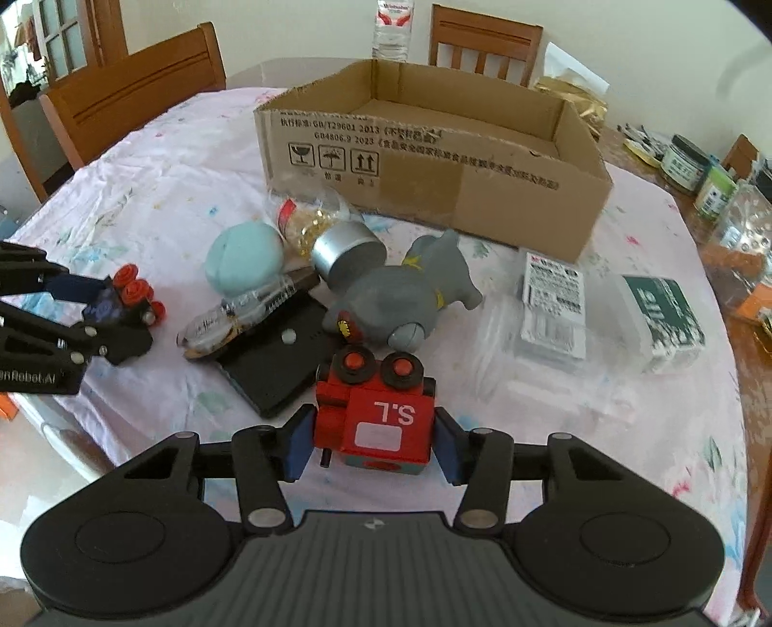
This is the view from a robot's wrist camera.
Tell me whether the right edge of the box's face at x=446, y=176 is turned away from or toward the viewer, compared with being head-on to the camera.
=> Toward.
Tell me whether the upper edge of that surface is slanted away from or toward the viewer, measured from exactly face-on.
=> Toward.
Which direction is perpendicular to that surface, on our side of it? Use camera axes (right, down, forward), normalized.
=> x=-0.29, y=0.74, z=-0.61
